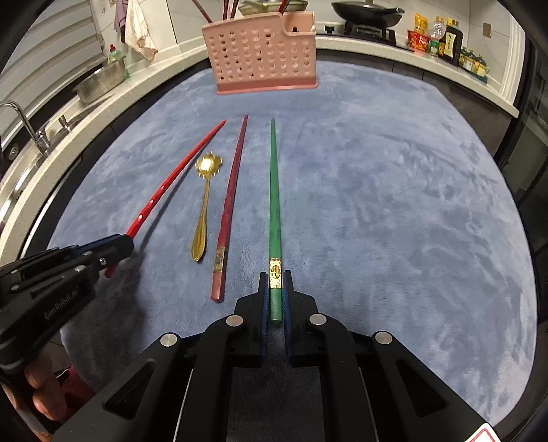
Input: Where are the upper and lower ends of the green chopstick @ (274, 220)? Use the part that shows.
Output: (273, 118) and (276, 323)
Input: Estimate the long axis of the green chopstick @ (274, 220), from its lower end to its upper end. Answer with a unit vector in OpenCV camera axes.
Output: [-0.01, -0.80, 0.60]
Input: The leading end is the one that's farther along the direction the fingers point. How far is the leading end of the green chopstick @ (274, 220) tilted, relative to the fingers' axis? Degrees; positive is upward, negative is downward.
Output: 40
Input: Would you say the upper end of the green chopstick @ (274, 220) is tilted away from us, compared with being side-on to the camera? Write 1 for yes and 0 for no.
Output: 1
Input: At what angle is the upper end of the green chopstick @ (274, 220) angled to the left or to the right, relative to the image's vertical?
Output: to the left by 1°
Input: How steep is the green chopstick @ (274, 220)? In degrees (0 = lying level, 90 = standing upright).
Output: 3°
